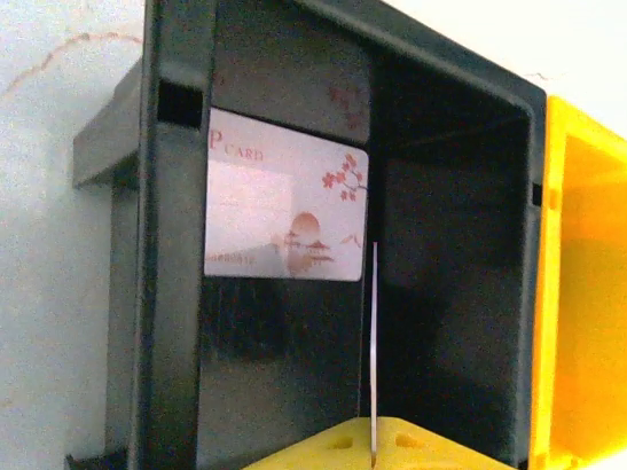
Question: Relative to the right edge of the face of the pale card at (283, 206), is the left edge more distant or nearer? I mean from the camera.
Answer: Nearer

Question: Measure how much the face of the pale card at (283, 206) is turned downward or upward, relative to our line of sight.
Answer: Up by 4 degrees

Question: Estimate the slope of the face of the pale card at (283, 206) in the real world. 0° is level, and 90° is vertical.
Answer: 3 degrees

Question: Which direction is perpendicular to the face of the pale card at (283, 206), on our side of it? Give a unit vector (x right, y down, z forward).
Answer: [0.53, -0.01, -0.85]

